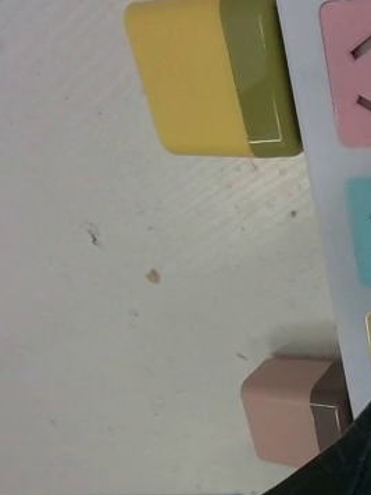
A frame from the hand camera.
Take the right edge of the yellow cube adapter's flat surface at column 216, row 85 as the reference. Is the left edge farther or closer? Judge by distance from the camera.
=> farther
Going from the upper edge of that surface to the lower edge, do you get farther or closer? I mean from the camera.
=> farther
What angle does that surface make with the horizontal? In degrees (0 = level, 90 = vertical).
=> 6°
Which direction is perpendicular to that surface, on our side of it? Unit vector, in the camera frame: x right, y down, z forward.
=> x=-0.61, y=0.39, z=-0.69
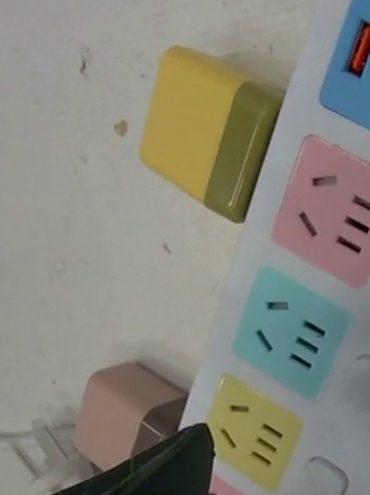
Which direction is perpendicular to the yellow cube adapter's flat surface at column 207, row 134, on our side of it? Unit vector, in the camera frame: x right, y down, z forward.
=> x=-0.67, y=0.15, z=-0.73
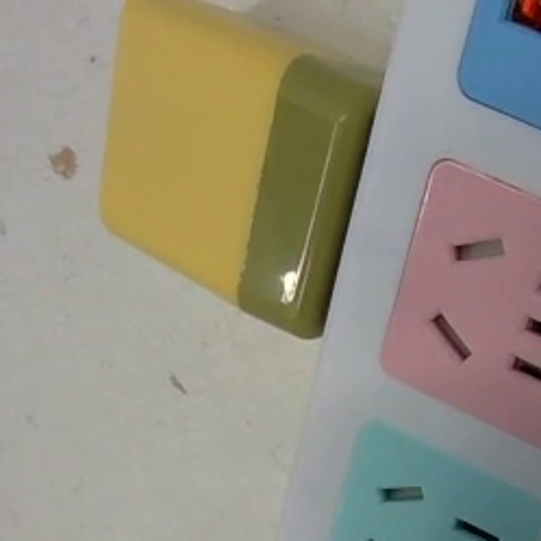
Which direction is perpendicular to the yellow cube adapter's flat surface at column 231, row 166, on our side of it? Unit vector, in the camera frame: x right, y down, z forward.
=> x=-0.61, y=0.14, z=-0.78
